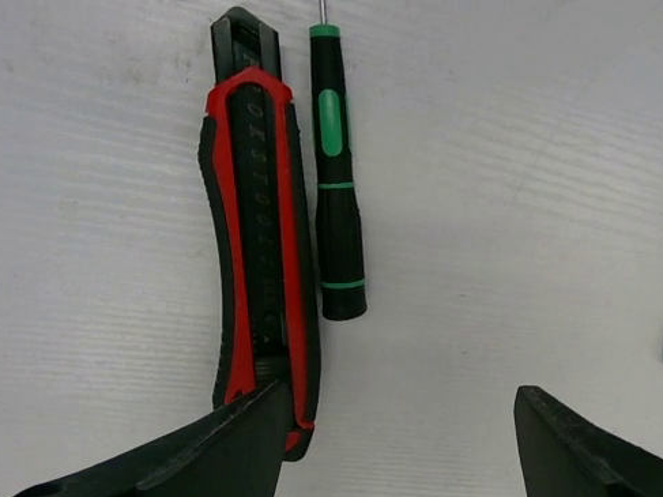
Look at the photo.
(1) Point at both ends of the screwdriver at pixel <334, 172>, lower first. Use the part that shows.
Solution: <343, 320> and <324, 0>
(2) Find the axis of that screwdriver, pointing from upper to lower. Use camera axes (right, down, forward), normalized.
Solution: x=0.05, y=0.99, z=0.14
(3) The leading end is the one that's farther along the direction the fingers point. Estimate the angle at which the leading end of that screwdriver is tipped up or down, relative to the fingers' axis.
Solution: 57° up.
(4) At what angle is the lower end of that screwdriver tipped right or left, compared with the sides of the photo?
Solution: 3° right.
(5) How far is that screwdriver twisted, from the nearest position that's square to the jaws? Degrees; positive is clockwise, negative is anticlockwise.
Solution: -1
